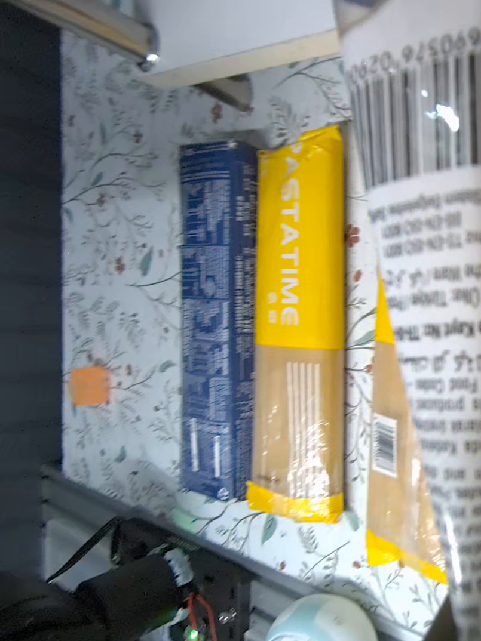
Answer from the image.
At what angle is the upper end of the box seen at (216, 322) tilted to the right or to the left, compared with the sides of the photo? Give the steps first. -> Ends: upper (217, 136); lower (215, 502)
Result: 0°
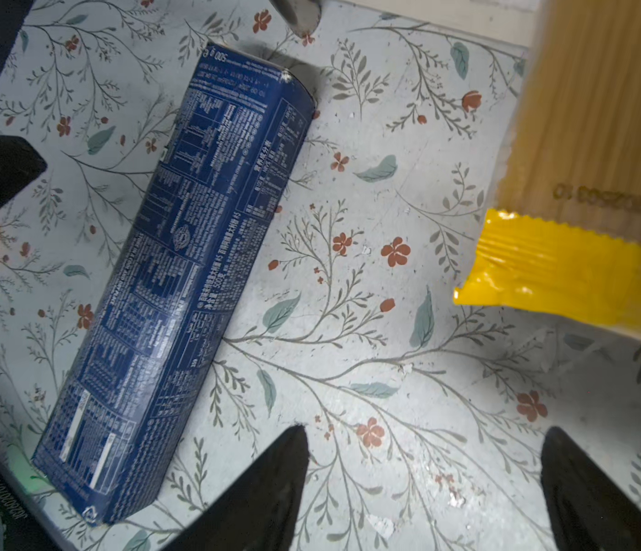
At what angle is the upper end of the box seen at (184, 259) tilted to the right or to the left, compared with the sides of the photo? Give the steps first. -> Ends: upper (269, 58); lower (73, 526)
Result: right by 23°
